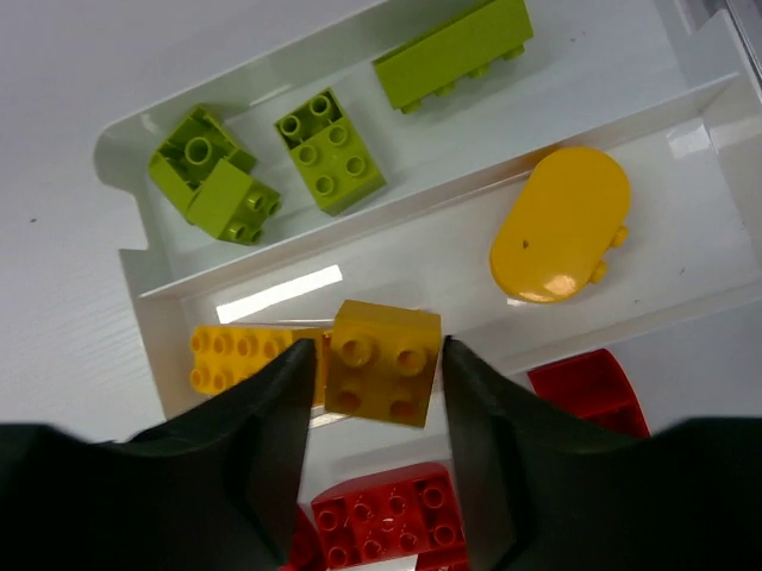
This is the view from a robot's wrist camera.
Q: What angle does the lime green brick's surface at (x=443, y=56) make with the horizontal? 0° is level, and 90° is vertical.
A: 29°
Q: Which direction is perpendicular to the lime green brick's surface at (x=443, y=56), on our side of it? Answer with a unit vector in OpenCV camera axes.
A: (0.01, 0.43, -0.90)
